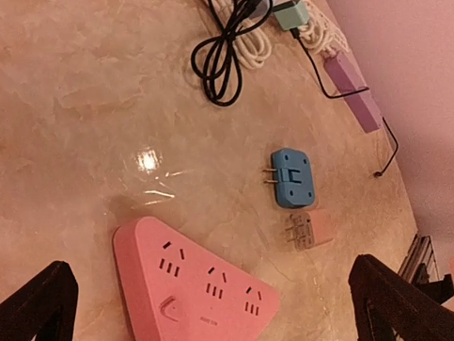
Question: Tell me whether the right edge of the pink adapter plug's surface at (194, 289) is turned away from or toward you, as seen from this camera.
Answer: away

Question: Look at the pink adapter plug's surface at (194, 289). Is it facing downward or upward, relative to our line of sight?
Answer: up

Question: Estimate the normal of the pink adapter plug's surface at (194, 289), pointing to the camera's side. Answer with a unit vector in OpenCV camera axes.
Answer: [0.70, -0.40, -0.60]

